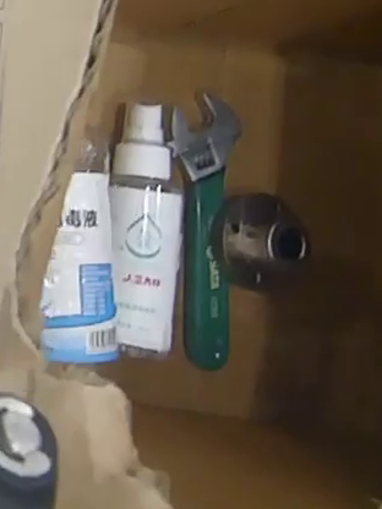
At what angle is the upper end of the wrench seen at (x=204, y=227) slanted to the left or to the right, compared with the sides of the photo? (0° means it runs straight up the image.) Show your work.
Ends: upper (x=201, y=92); lower (x=202, y=368)
Result: 0°.
